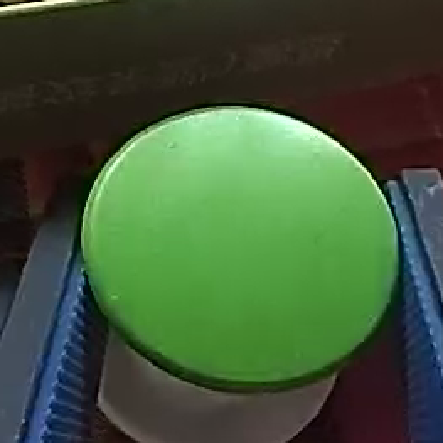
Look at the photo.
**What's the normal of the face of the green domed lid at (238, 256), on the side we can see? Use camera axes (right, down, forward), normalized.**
[0.15, -0.42, -0.90]

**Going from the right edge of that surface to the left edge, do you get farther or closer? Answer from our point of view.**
Closer

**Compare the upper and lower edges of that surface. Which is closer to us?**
Lower

